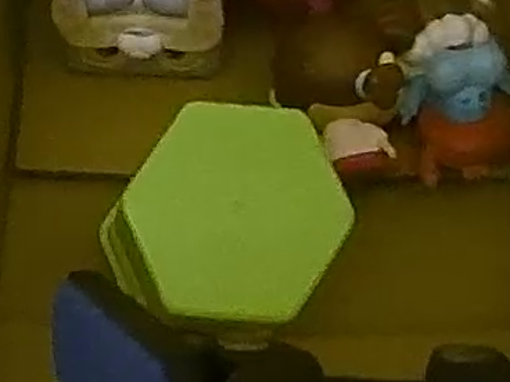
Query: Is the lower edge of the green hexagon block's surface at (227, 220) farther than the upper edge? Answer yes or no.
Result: No.
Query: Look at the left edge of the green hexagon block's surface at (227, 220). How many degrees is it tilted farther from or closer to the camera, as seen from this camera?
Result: Closer by 5°.
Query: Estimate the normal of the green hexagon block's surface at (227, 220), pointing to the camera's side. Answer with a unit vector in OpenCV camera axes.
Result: x=0.12, y=-0.20, z=-0.97
